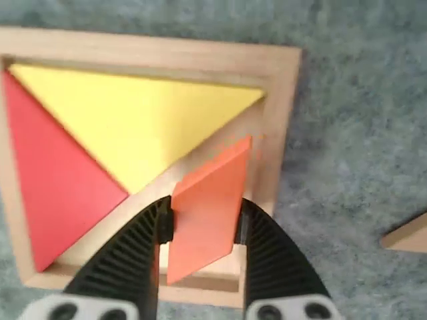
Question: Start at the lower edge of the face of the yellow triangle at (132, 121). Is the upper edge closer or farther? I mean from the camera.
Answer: Closer

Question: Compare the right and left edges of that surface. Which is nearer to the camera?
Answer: Right

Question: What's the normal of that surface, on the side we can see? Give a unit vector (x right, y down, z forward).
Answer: x=-0.08, y=0.36, z=-0.93

